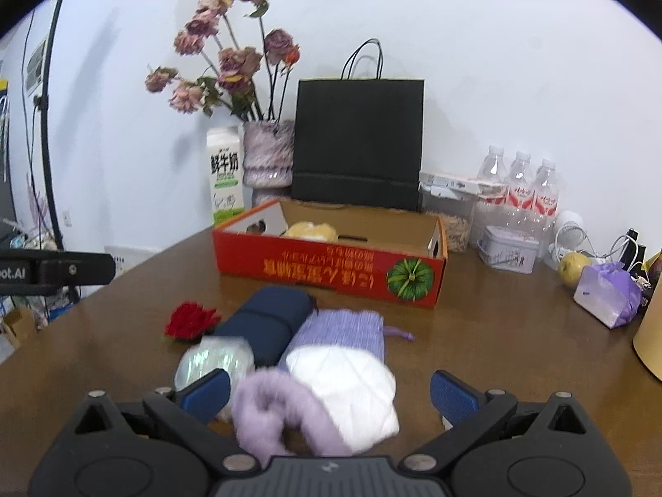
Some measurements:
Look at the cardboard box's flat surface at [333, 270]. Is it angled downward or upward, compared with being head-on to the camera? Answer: Down.
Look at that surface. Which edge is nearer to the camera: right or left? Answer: Right.
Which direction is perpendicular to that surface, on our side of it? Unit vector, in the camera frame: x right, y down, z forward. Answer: x=-0.29, y=0.36, z=-0.88
